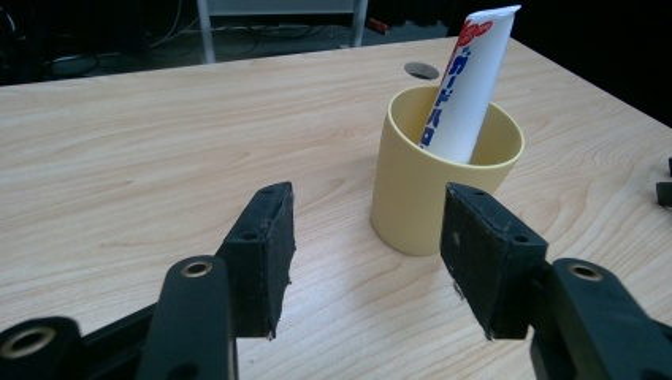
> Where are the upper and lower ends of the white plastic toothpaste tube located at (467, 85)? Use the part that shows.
(495, 1) and (443, 158)
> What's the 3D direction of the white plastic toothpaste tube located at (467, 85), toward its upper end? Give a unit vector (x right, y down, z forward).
[0.21, -0.91, -0.35]
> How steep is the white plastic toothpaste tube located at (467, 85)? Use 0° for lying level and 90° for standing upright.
64 degrees
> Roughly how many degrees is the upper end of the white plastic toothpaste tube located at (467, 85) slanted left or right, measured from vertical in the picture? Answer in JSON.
{"direction": "right", "degrees": 18}
